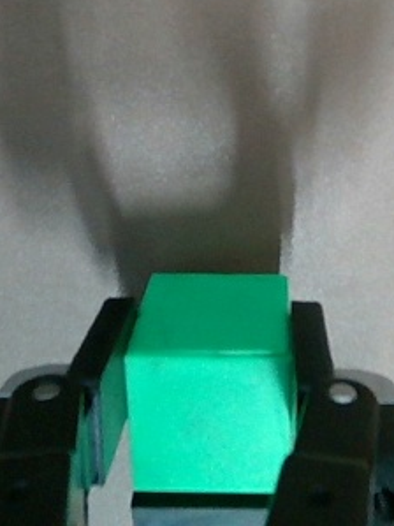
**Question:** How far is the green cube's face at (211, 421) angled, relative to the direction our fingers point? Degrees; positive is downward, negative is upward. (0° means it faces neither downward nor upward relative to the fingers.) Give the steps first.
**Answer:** Normal (right, down, forward): (-0.11, 0.42, -0.90)
Fingers: (0.08, -0.30, 0.95)
Result: 7

